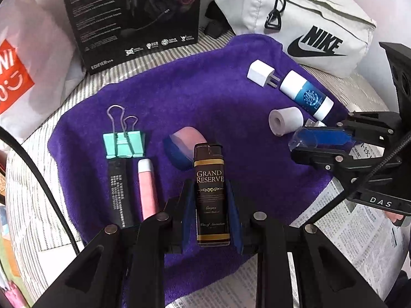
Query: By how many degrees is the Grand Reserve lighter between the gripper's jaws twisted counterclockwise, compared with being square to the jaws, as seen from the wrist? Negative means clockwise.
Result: 5
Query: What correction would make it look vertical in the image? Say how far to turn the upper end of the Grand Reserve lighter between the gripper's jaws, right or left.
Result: turn it right by 4°
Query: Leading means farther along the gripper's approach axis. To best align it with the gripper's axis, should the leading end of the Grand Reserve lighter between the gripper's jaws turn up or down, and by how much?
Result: turn it down by 46°
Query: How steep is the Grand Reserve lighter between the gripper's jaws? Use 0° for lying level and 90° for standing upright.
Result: 0°
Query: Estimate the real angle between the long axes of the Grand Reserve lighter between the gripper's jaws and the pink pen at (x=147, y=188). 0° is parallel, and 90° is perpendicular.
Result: 10°
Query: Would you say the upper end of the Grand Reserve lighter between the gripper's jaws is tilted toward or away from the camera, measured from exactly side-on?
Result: away
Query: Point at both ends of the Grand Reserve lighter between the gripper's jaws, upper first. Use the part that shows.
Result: (x=207, y=142) and (x=214, y=246)
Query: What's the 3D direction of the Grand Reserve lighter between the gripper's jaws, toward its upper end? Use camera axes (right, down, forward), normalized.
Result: x=-0.05, y=-0.91, z=0.41
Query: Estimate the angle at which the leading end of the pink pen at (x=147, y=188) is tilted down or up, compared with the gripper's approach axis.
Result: up by 46°
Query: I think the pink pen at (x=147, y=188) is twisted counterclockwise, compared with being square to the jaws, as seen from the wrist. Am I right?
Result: yes
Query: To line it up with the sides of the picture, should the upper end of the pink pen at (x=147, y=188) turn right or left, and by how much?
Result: turn it right by 8°
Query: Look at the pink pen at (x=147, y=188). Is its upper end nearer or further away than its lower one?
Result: further away
